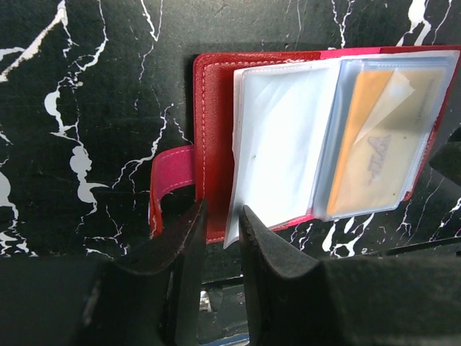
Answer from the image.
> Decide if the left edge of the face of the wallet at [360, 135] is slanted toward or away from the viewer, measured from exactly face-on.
Toward.
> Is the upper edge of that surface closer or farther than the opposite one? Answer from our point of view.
Closer.
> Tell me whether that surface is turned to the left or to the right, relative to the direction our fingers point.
Right.
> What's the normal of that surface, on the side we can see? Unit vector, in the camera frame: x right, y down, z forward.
x=0.27, y=0.46, z=-0.85
